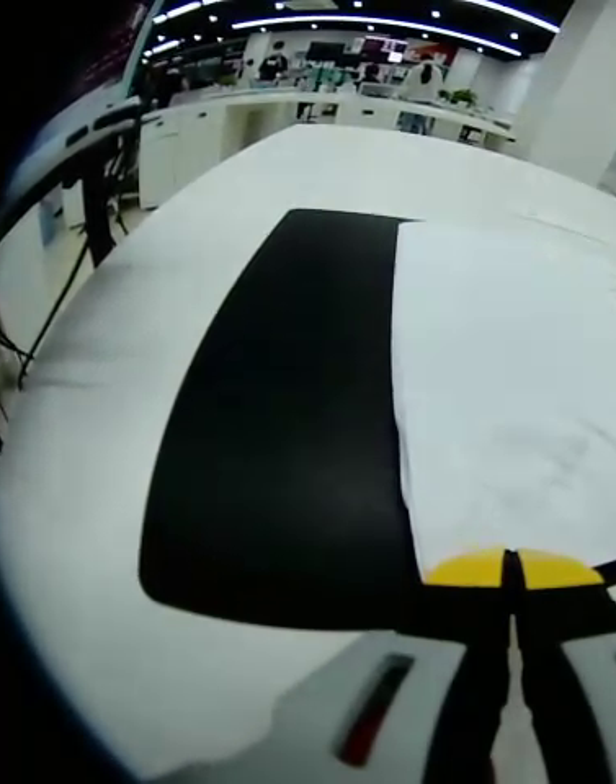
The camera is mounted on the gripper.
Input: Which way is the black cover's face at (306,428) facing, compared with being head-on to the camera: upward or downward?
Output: up
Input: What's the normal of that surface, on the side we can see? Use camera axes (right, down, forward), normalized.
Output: x=-0.08, y=-0.65, z=-0.76
